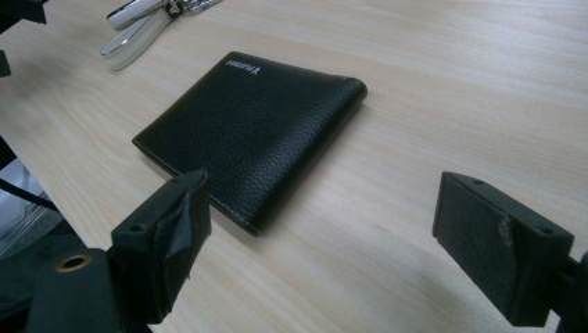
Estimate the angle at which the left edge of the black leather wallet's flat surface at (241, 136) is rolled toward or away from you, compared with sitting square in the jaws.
18° away from me.
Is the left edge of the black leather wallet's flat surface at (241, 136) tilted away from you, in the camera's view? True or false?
True.
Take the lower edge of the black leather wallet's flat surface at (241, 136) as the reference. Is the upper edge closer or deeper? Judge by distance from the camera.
Deeper.
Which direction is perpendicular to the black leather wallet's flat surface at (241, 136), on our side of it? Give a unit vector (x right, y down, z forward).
(-0.29, -0.52, -0.80)
